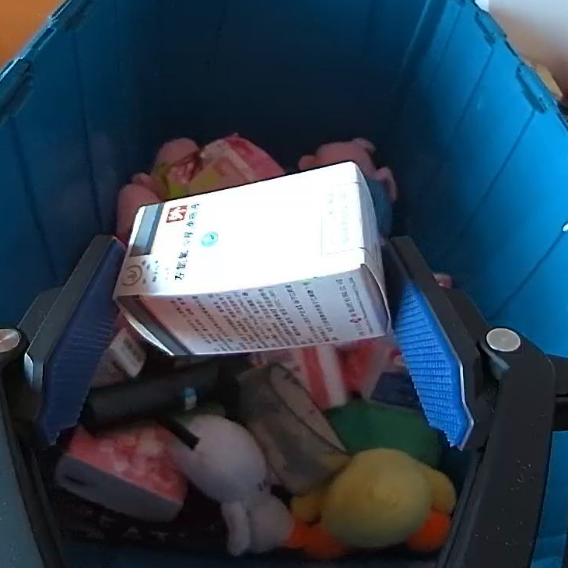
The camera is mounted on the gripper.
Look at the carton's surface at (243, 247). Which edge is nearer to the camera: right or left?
Right.
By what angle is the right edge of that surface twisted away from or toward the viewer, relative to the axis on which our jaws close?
21 degrees toward.
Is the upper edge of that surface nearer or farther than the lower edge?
Farther.
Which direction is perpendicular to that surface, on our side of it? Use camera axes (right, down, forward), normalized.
[-0.31, -0.52, -0.79]
